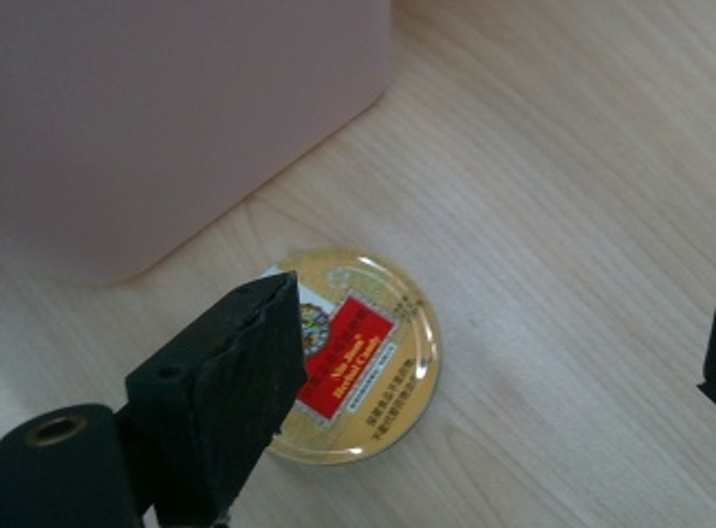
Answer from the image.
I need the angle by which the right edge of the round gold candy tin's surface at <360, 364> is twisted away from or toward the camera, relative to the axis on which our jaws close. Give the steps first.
Normal (right, down, forward): x=-0.12, y=-0.28, z=-0.95
Line between the fingertips: x=0.98, y=0.01, z=-0.21
Result: Away by 4 degrees.

